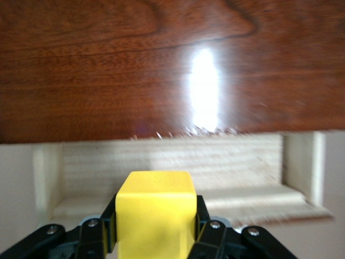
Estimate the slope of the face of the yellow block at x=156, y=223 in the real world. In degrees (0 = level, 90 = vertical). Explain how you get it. Normal (right, down, forward): (0.03, 0.03, -1.00)
Up: (0.10, 0.06, -0.99)
Result: 4°
